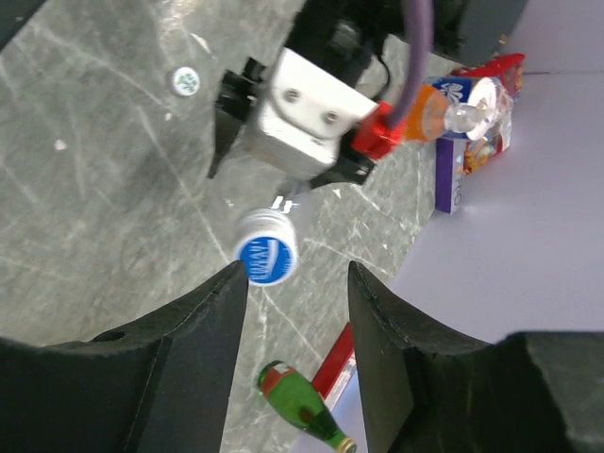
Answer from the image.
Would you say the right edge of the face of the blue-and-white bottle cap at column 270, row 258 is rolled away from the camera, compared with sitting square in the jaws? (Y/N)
Y

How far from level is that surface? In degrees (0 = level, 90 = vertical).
29°

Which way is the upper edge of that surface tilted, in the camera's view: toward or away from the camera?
toward the camera

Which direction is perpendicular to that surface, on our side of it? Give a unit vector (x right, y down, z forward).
[0.19, 0.43, -0.88]

